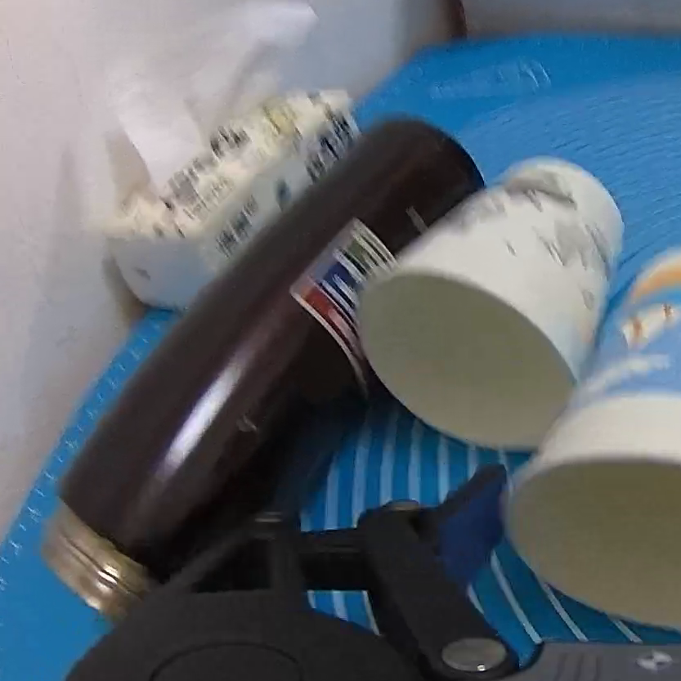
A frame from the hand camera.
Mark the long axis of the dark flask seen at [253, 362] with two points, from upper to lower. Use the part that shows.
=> [434, 121] and [122, 629]
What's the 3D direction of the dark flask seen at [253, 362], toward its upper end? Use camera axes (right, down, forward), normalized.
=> [0.49, -0.76, 0.42]
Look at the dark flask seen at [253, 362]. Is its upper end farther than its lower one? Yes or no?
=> yes
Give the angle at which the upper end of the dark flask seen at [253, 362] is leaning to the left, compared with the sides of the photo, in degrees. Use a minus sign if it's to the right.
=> -32
